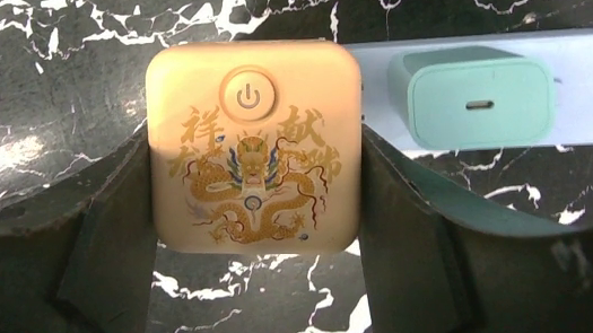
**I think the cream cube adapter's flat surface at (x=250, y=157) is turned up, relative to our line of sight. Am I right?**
no

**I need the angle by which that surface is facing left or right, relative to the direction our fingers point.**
6 deg left

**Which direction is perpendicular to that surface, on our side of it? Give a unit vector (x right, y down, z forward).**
(-0.01, 0.29, -0.96)

